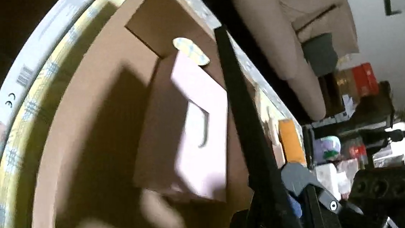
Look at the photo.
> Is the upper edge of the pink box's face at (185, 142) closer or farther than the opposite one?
farther
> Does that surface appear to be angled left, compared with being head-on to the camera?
no
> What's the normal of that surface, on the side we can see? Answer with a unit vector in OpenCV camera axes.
[0.73, -0.31, -0.61]
